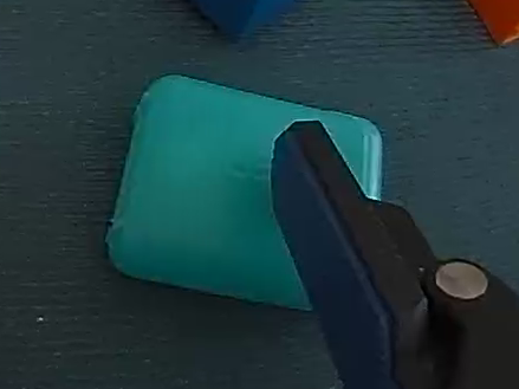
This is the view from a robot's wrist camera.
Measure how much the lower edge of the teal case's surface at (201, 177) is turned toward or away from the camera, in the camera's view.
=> 20° toward
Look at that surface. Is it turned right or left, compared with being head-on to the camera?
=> right
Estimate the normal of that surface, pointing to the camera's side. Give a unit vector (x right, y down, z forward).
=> x=0.24, y=-0.32, z=-0.92
